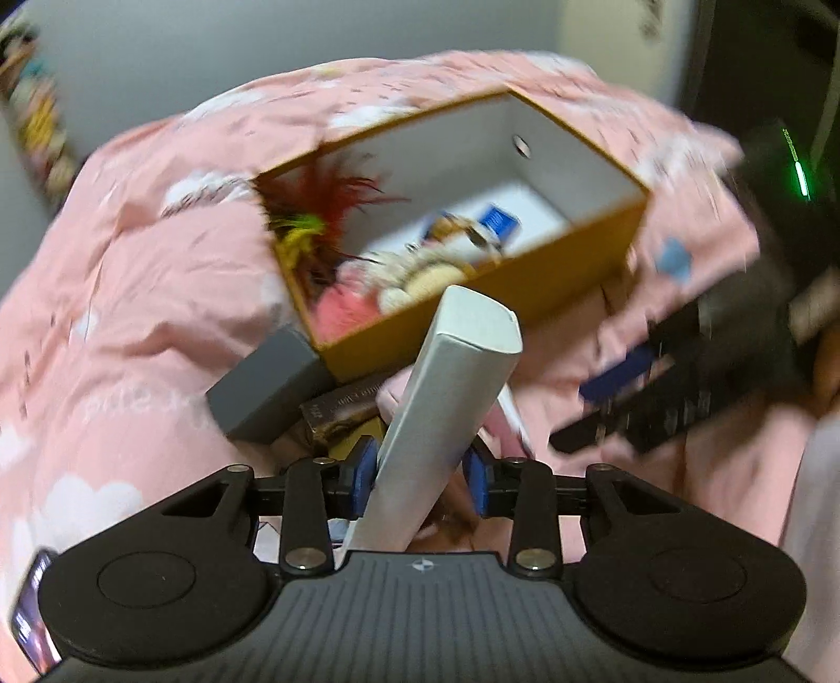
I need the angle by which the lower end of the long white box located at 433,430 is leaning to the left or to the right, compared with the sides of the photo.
27° to the left
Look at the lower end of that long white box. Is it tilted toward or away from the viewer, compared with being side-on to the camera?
away from the viewer
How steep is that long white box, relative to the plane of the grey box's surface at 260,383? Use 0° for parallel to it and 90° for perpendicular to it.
39°
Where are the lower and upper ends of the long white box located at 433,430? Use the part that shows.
366,557 and 497,301
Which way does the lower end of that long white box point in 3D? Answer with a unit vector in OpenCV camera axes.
(-0.36, 0.85, 0.39)
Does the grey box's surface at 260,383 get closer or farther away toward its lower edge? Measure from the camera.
closer
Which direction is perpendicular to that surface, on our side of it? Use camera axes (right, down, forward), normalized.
(-0.03, -0.31, -0.95)
